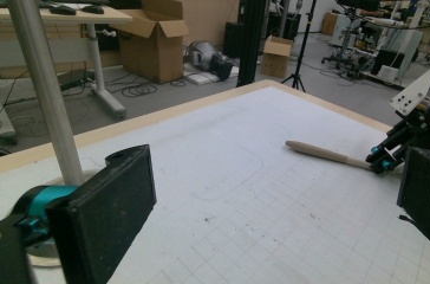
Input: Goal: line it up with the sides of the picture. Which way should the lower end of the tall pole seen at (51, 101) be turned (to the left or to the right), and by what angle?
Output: turn it 17° left
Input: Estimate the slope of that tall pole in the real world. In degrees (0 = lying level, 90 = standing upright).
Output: 89°
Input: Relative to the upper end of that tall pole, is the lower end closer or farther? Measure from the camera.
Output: farther
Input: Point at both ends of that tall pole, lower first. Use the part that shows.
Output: (76, 185) and (19, 0)
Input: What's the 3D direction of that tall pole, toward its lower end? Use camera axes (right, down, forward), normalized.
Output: x=-0.06, y=0.84, z=0.53
